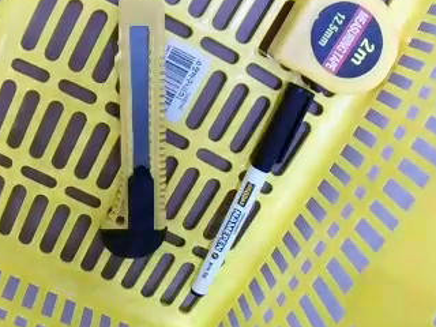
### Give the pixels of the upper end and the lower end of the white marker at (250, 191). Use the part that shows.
(302, 88) and (195, 294)

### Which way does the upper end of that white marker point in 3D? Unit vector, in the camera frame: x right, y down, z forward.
(0.42, -0.87, -0.26)

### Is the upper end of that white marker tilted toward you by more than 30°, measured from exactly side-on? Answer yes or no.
No.

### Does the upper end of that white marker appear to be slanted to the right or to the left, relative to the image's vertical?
To the right.

